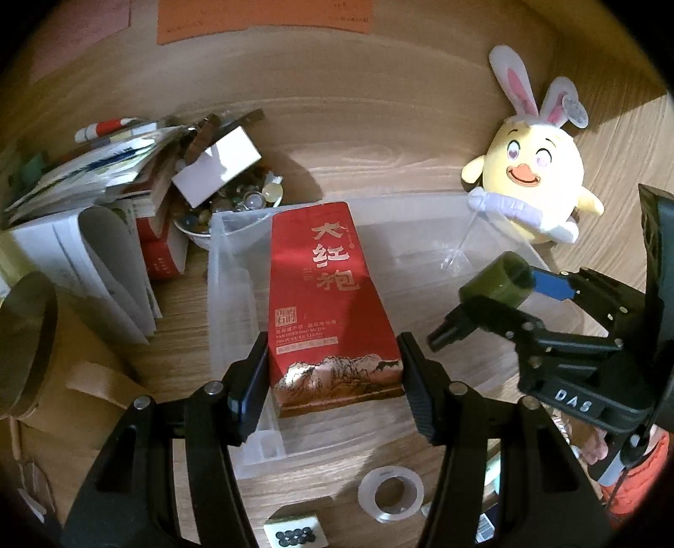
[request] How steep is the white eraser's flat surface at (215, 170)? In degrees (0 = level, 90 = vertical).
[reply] 73°
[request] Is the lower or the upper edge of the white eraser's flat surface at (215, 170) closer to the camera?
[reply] upper
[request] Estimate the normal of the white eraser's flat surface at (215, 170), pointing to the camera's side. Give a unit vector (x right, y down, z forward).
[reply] x=0.36, y=0.52, z=-0.77
